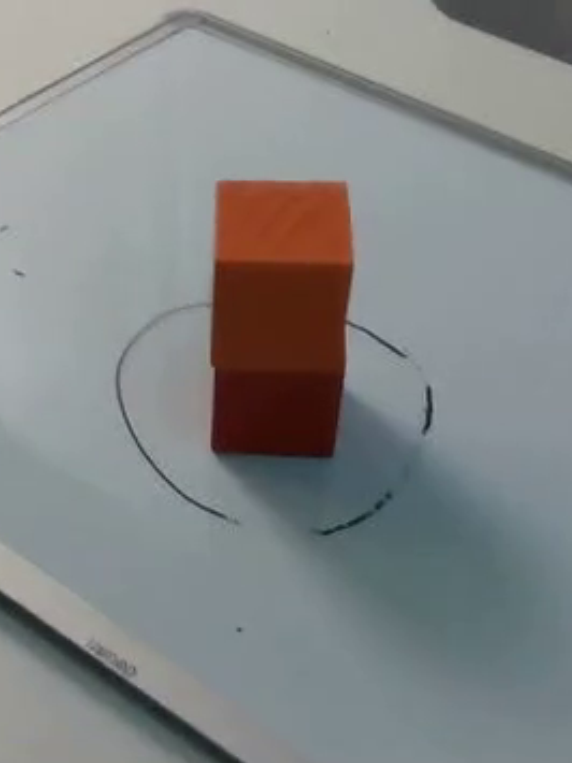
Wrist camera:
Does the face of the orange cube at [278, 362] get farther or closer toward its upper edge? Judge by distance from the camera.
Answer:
Closer
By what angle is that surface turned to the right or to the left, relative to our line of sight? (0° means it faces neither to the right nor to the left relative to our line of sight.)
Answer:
0 degrees
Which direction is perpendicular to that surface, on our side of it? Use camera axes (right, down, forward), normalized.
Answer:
(0.00, 0.69, -0.73)
